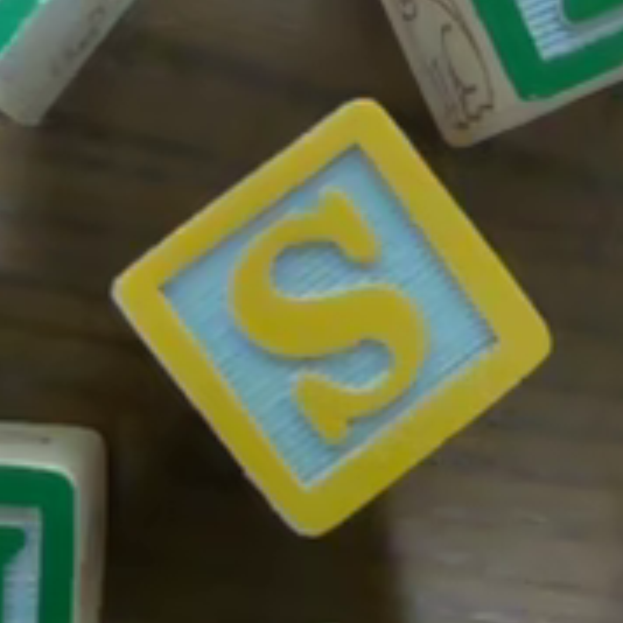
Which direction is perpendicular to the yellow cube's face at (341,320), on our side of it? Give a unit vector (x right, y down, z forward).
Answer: x=0.10, y=-0.01, z=-1.00
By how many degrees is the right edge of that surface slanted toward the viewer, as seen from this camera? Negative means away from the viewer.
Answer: -7
